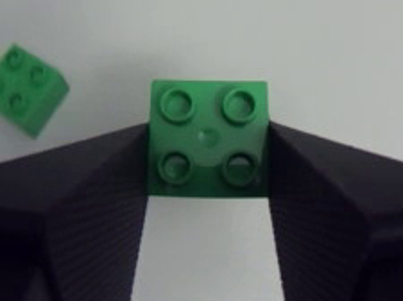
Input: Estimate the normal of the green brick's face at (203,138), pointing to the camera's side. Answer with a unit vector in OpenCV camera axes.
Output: x=-0.06, y=-0.04, z=-1.00
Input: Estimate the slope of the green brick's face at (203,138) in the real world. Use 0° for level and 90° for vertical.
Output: 14 degrees
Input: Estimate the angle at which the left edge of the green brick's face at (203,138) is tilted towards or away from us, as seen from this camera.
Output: 3 degrees away
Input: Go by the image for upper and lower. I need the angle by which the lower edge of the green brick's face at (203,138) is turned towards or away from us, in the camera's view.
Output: 4 degrees towards
